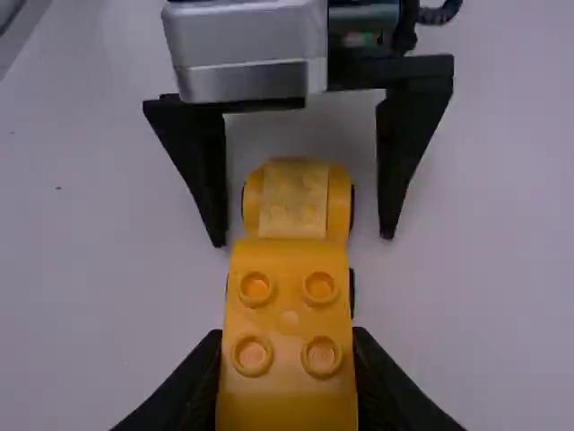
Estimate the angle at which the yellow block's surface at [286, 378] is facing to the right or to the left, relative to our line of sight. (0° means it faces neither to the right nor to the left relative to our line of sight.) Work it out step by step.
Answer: Normal (right, down, forward): (-0.01, -0.44, -0.90)
Result: Left by 1 deg
